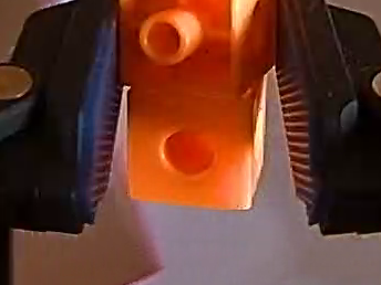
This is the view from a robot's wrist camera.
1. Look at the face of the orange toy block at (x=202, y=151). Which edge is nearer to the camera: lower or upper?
the upper edge
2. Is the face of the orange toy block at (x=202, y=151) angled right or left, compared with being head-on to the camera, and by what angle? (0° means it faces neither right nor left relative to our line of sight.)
3° left
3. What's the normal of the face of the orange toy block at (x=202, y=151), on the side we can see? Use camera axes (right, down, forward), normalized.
(-0.06, 0.51, -0.86)
